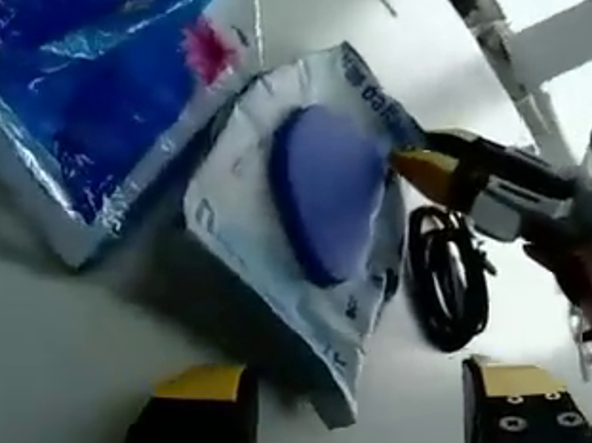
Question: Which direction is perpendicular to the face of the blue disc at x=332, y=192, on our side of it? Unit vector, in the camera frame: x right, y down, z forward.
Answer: (0.75, -0.28, -0.60)

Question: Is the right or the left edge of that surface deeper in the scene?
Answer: The right edge.

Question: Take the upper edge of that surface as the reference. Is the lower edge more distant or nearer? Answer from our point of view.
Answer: Nearer.

